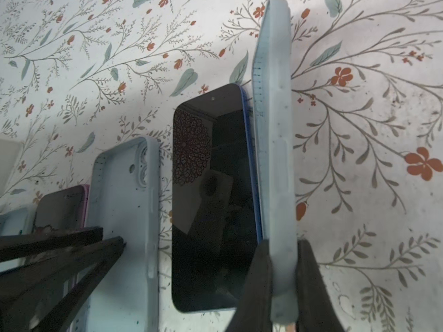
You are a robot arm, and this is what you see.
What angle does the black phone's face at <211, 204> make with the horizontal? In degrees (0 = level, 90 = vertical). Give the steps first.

Normal (right, down, forward): x=-0.60, y=-0.13, z=-0.79
Up: x=-0.56, y=-0.17, z=-0.81
Result: 3 degrees

